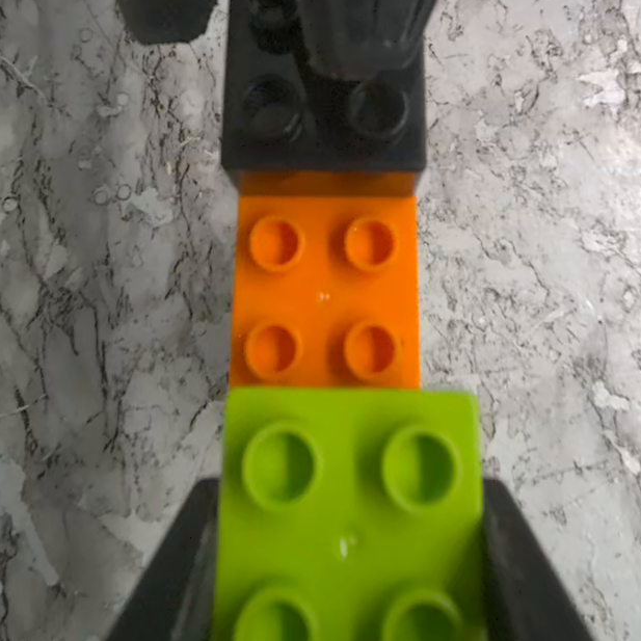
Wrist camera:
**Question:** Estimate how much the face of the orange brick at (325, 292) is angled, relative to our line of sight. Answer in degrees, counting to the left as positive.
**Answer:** 0

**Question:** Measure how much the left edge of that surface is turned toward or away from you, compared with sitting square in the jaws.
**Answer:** 1° toward me

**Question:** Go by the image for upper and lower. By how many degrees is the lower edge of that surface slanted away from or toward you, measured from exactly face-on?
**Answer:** 10° toward me

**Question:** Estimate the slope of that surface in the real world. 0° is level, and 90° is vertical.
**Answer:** 6°

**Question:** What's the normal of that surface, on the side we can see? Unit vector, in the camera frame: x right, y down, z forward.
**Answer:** [-0.01, -0.14, -0.99]

